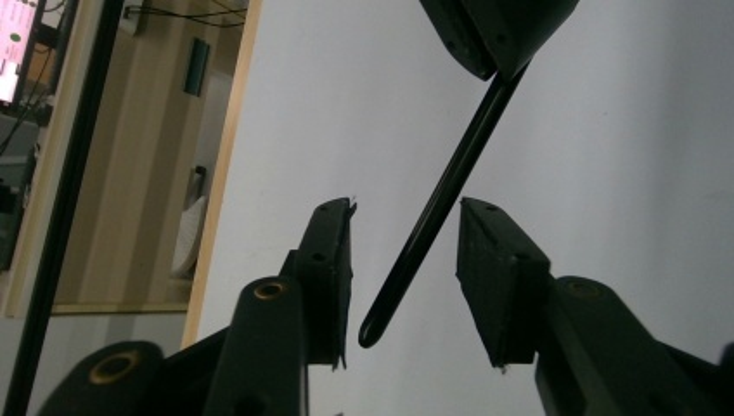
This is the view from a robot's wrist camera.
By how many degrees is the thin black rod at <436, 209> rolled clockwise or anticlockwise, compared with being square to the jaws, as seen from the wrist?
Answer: 28° clockwise
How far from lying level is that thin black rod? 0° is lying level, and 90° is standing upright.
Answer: 7°
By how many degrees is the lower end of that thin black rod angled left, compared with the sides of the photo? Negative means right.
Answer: 28
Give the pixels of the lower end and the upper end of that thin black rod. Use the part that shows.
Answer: <363, 346> and <513, 64>
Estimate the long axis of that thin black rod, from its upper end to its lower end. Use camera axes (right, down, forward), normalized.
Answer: [-0.46, 0.88, 0.09]
